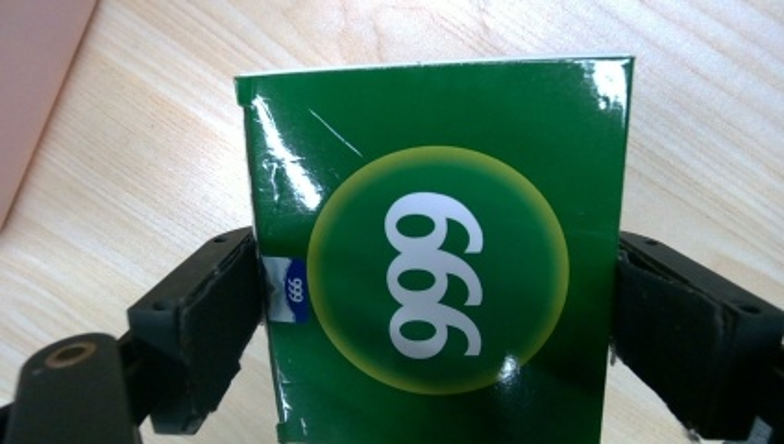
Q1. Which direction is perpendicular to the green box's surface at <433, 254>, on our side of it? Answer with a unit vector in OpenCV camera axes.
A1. [-0.07, 0.23, -0.97]

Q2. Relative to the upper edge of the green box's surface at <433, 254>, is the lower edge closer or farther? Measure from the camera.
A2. farther

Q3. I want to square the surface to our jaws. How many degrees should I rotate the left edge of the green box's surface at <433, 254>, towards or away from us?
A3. turn it 4° towards us

